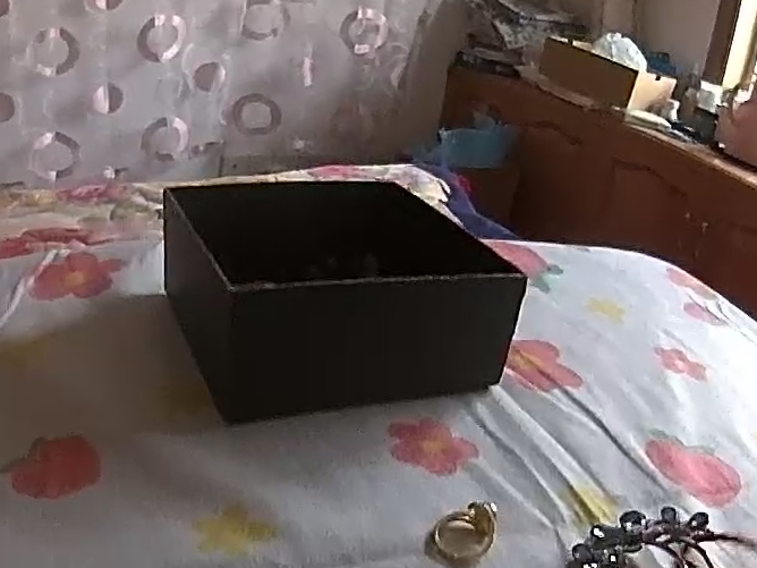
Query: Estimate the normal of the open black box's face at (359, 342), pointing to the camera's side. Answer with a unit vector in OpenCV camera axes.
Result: (0.42, 0.43, -0.80)
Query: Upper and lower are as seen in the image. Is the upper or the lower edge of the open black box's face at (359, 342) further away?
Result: Lower
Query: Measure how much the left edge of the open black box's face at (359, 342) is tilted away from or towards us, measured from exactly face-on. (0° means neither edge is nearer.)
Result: 27 deg towards
